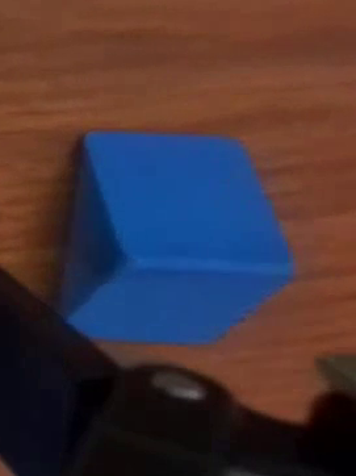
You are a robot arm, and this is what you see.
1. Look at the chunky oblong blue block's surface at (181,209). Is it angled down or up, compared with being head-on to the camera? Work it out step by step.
Normal (right, down, forward): [0.40, -0.53, -0.75]
Result: Up
